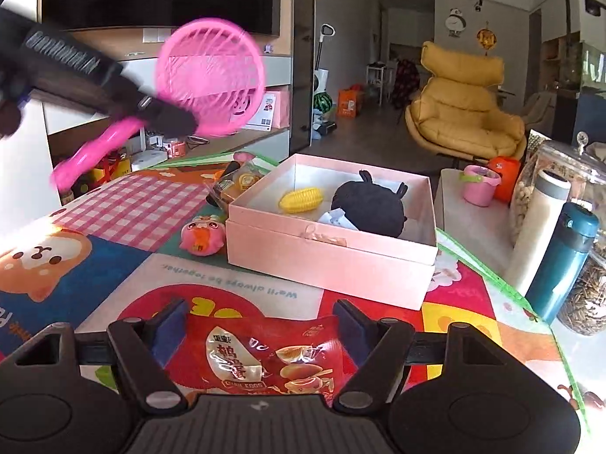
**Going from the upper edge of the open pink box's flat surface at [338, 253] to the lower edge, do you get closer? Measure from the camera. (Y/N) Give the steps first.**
Normal (right, down, forward): x=-0.31, y=0.40, z=-0.86
Result: N

